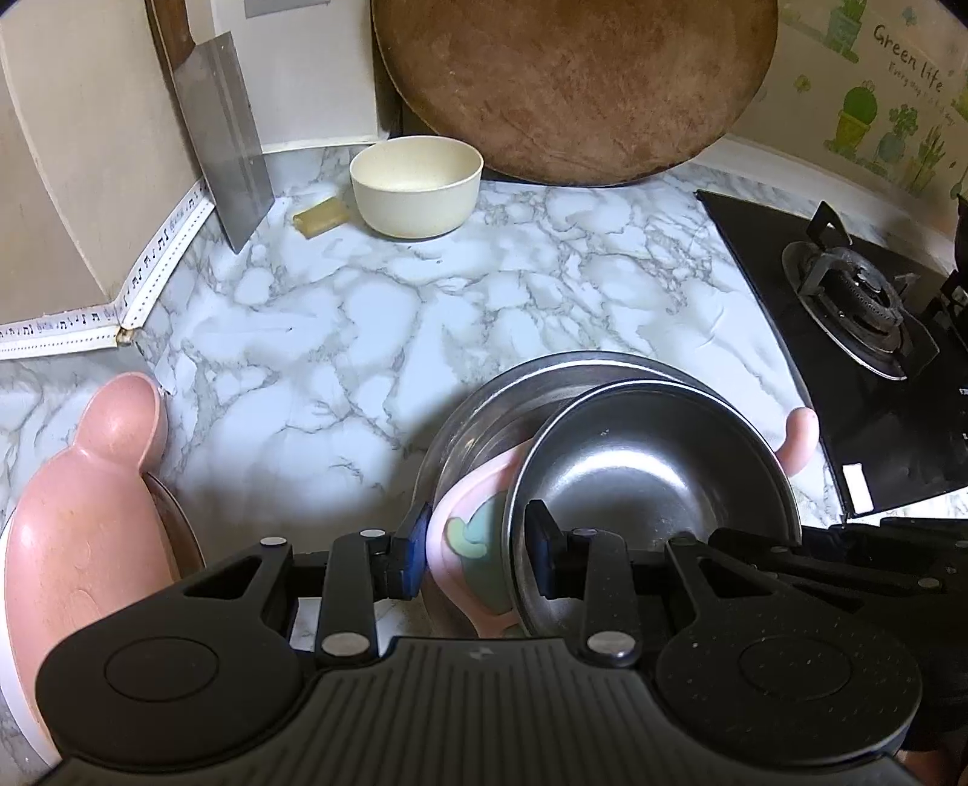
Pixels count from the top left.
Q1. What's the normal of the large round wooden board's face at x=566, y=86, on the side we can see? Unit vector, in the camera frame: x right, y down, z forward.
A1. (0.13, 0.85, -0.51)

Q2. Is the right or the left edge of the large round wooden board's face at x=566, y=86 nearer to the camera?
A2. the left edge

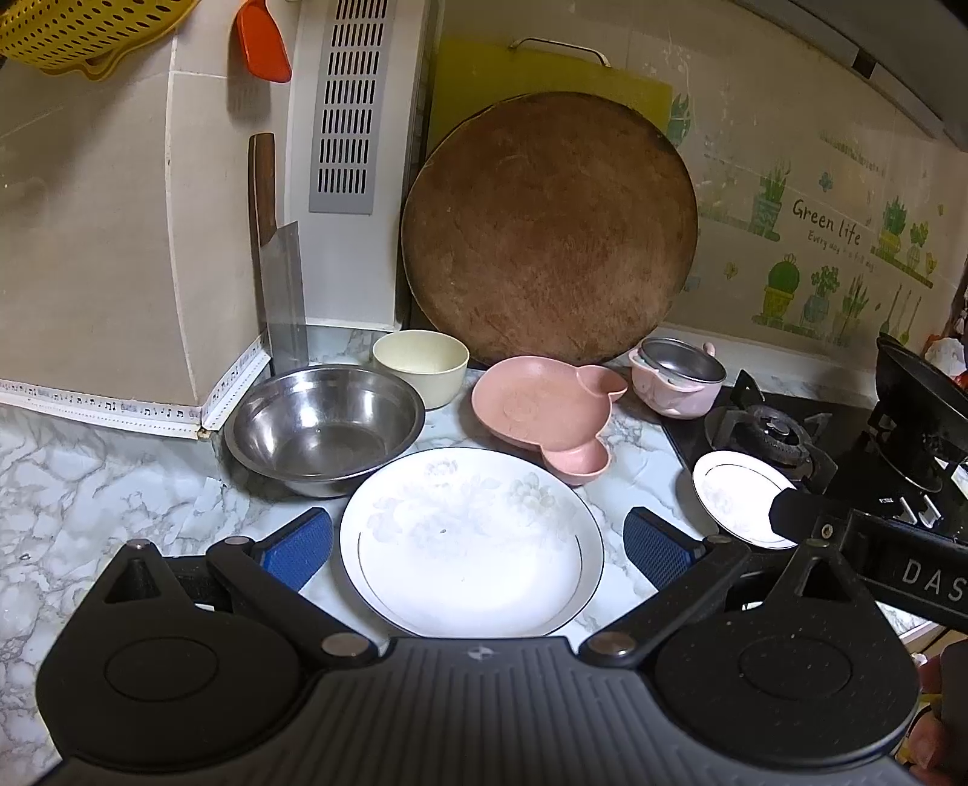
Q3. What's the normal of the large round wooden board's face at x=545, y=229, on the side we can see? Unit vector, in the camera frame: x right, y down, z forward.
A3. (0.12, 0.58, -0.81)

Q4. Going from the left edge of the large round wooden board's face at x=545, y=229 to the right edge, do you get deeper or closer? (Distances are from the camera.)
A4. deeper

